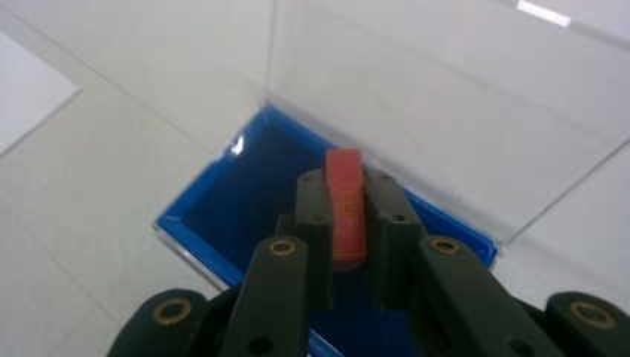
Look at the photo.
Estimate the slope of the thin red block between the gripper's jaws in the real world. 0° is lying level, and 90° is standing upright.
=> 0 deg
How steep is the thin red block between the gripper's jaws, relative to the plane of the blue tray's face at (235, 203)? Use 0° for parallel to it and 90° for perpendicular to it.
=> 0 deg
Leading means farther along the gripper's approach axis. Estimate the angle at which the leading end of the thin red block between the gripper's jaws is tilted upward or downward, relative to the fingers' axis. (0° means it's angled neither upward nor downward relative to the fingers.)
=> 48 deg up
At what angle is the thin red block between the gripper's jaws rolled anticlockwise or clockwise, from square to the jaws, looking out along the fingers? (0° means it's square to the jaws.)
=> 4 deg anticlockwise
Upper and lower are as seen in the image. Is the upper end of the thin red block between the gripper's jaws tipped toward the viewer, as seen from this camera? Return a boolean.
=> false
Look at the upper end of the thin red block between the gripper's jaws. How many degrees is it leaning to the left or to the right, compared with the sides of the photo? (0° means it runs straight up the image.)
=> 5 deg left
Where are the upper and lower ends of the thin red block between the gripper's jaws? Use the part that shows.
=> (340, 148) and (352, 271)
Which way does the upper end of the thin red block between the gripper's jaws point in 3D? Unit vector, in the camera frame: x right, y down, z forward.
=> x=-0.05, y=-0.91, z=0.41
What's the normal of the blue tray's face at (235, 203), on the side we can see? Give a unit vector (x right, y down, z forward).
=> x=-0.01, y=-0.41, z=-0.91
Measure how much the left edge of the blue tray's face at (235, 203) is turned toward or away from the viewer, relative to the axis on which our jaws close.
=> 1 deg away
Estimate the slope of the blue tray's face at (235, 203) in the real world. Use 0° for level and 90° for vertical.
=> 2 deg
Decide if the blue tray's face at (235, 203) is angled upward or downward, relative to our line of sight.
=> up
